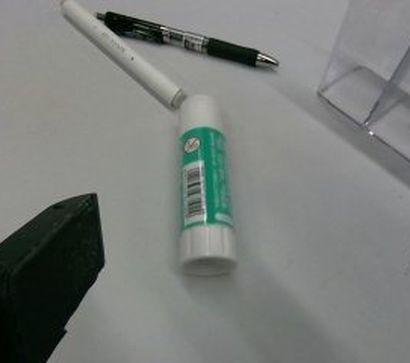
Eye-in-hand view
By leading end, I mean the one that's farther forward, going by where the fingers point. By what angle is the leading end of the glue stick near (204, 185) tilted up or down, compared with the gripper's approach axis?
39° up
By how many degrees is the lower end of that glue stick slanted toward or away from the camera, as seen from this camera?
35° toward
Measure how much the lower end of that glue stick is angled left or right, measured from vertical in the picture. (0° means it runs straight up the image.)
3° right
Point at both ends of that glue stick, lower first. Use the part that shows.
(209, 274) and (200, 95)
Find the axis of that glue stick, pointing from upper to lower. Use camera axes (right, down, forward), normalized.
(0.04, 0.84, -0.54)
